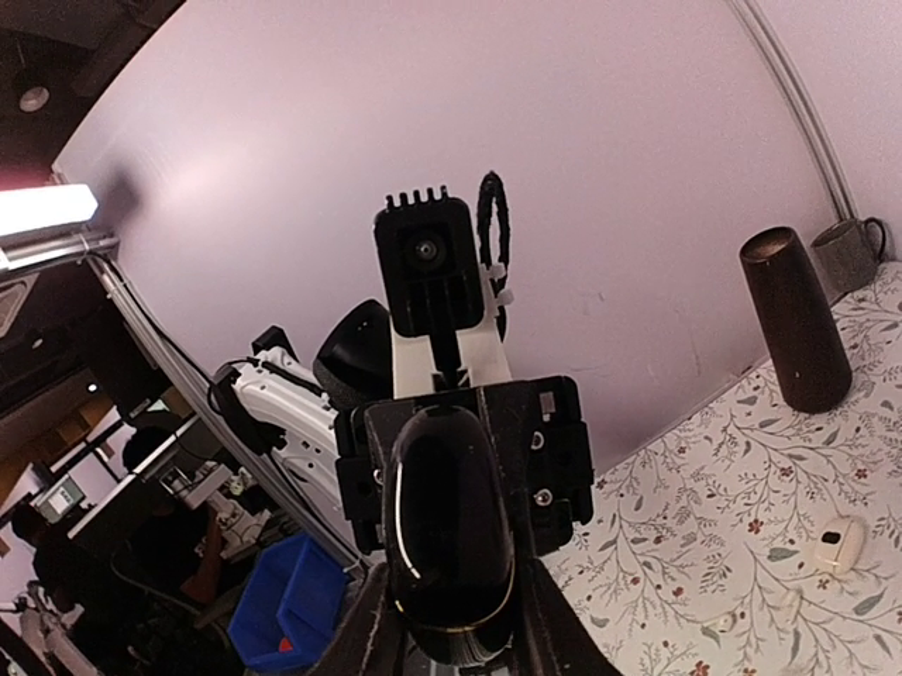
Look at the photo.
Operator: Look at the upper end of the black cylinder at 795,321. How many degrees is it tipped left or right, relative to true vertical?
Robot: 0°
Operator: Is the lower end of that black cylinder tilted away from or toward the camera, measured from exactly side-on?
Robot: away
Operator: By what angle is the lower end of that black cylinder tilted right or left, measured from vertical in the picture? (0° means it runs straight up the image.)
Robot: 19° right
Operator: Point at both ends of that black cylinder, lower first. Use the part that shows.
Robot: 822,412 and 761,233
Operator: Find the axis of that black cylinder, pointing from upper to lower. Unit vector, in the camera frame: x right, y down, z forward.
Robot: (0.56, 0.80, 0.21)
